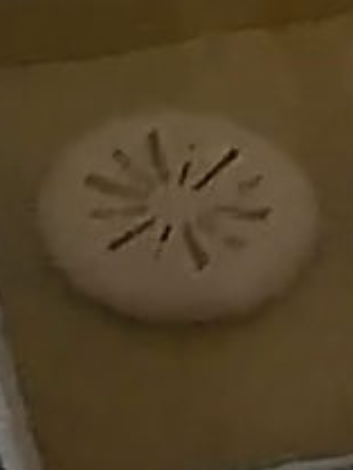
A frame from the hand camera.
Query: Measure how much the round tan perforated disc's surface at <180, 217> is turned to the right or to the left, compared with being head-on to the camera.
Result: 0 deg.
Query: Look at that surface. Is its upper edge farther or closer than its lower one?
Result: Farther.
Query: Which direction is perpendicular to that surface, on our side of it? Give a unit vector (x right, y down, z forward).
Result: x=-0.01, y=-0.47, z=-0.88
